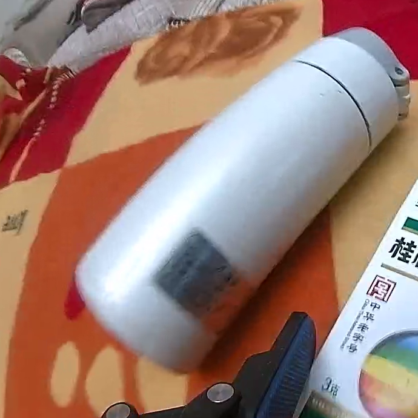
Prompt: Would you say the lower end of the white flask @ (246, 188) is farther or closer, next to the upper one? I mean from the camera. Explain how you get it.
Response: Ends: lower (121, 341); upper (394, 53)
Axis, upper to lower (right, down, forward): (-0.69, 0.71, -0.14)
Result: closer

